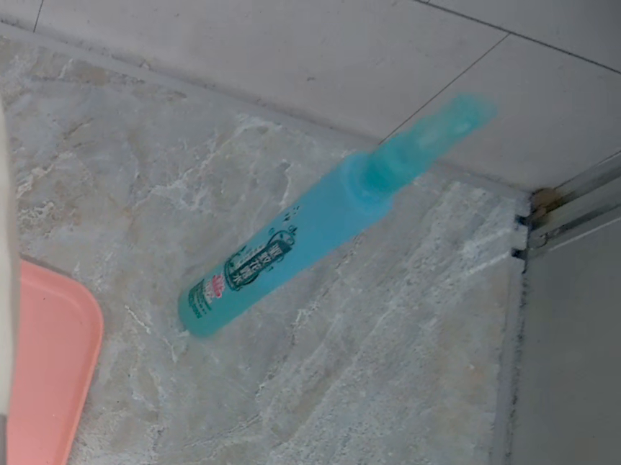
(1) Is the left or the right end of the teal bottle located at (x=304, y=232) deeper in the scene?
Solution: Left
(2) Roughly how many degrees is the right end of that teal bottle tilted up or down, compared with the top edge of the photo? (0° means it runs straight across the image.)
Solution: Up by 37 degrees
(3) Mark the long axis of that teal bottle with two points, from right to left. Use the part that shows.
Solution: (x=483, y=96) and (x=183, y=324)
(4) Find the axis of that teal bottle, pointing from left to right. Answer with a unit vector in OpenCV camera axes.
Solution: [0.64, -0.50, -0.58]
